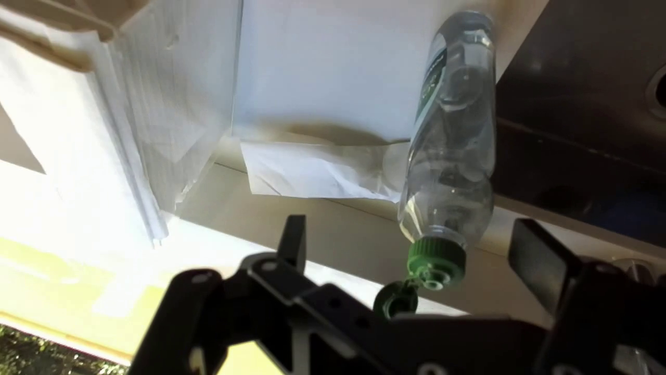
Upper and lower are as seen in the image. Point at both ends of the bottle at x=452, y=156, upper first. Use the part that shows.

x=469, y=11 and x=436, y=290

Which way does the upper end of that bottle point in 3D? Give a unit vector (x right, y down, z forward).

[0.25, -0.84, 0.49]

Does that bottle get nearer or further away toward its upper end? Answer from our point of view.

further away

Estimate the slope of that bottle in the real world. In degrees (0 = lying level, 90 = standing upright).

82 deg

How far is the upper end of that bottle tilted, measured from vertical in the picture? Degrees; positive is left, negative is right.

-7

